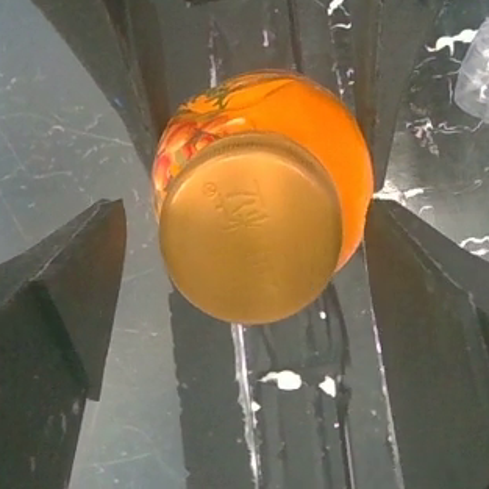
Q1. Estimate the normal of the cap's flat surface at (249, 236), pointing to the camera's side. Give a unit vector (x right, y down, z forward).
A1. x=-0.07, y=0.27, z=-0.96

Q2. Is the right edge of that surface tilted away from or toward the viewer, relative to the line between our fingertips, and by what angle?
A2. 4 degrees toward

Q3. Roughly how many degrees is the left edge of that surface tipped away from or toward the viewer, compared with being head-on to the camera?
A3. 3 degrees away

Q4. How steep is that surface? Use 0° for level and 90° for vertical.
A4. 23 degrees

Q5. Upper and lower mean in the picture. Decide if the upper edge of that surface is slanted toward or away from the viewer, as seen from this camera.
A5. toward

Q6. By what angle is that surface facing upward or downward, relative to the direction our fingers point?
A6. 44 degrees up

